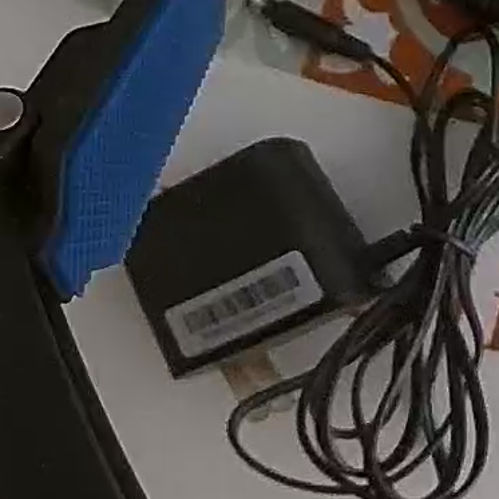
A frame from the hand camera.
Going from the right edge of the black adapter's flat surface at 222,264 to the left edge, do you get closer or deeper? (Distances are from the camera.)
Deeper
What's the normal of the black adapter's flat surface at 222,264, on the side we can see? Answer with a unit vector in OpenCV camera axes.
x=-0.47, y=-0.01, z=-0.88
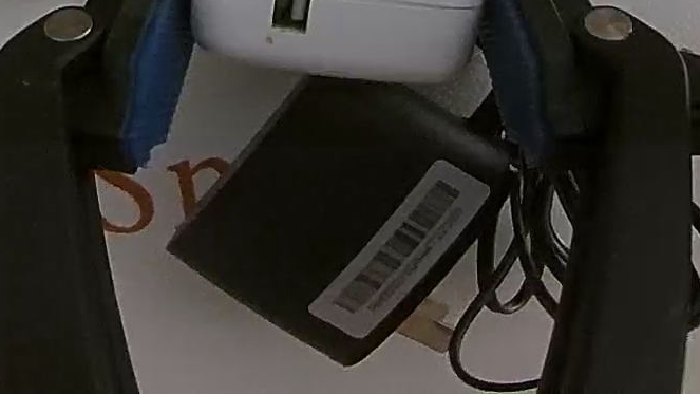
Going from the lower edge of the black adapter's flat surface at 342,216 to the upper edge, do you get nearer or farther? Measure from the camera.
Nearer
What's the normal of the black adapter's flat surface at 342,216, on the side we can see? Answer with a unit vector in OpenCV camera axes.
x=0.00, y=0.26, z=-0.97
